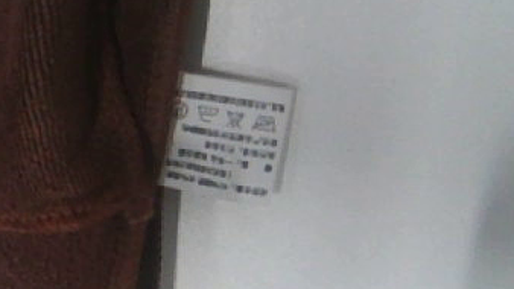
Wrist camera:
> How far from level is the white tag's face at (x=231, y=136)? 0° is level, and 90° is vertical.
2°
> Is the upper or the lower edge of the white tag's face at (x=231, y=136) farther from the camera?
lower
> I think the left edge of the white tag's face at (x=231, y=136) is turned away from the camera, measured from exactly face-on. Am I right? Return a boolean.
true
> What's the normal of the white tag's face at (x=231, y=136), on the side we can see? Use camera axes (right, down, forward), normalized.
x=-0.24, y=0.24, z=-0.94
